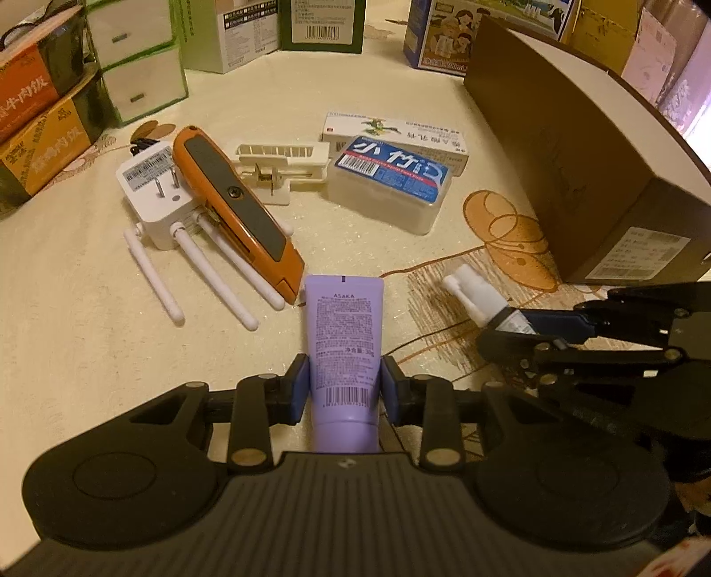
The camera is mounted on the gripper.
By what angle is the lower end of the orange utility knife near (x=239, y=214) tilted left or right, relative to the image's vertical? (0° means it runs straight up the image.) right by 39°
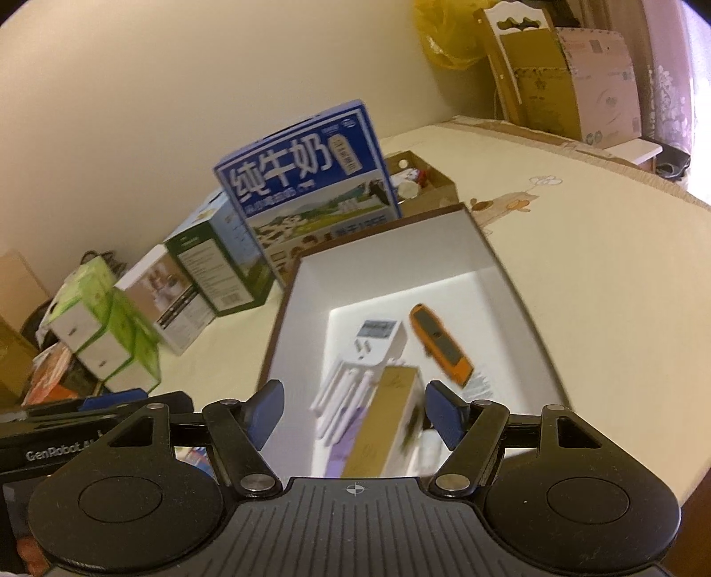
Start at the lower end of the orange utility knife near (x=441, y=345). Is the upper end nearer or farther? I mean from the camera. farther
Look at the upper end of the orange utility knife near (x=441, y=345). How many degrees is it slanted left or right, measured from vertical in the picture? left by 35°
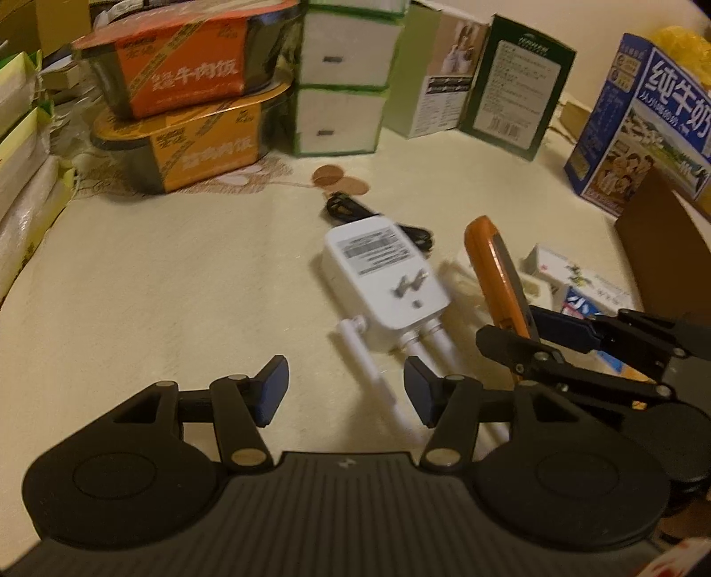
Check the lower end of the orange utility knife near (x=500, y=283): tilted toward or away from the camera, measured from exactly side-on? toward the camera
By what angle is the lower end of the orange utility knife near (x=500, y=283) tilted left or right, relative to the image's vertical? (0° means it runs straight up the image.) right by 24°
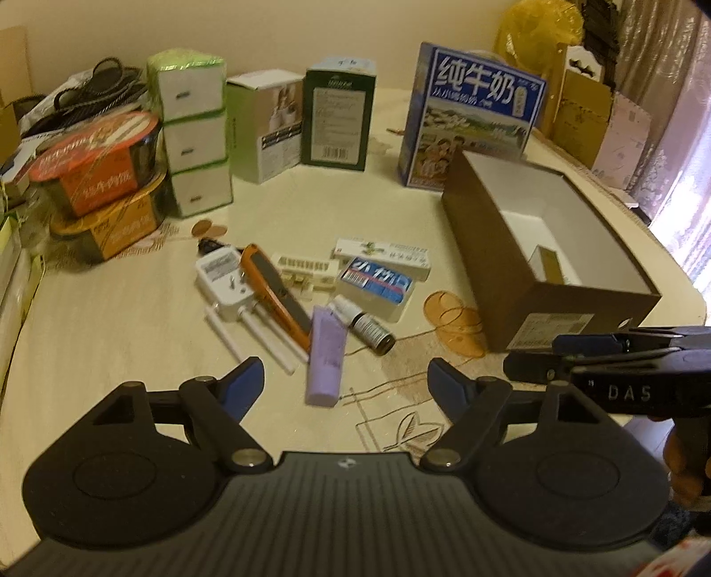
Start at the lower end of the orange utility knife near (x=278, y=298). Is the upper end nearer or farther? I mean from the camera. farther
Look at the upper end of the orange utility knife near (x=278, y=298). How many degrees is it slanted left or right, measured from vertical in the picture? left by 34°
